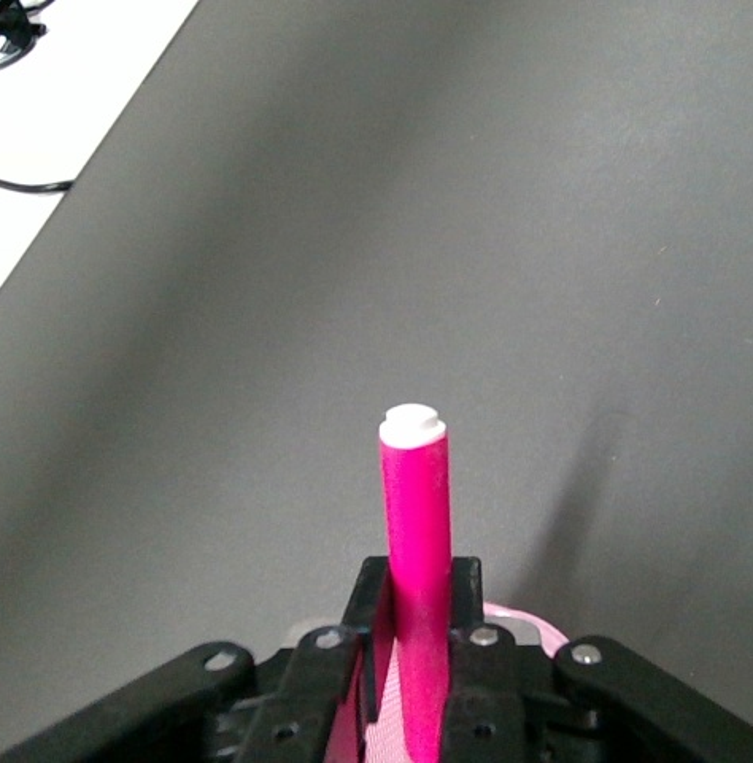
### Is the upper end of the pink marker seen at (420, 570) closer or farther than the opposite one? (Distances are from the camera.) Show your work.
Ends: upper (412, 404); lower (429, 762)
Axis, lower to upper (right, down, forward): [-0.05, -0.97, -0.22]
Result: Closer.

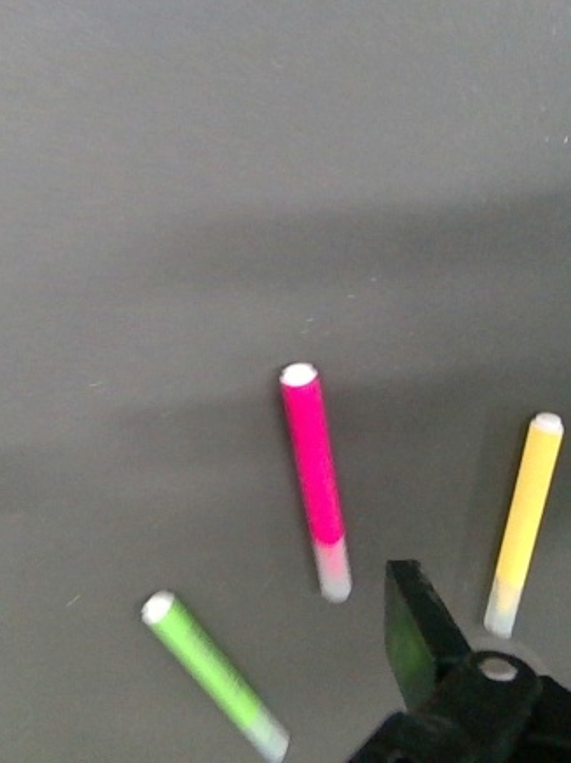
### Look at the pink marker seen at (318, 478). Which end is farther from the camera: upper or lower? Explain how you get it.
Ends: lower (340, 601); upper (297, 363)
Axis, upper to lower (right, down, forward): [0.17, 0.89, 0.43]
Result: The lower end.

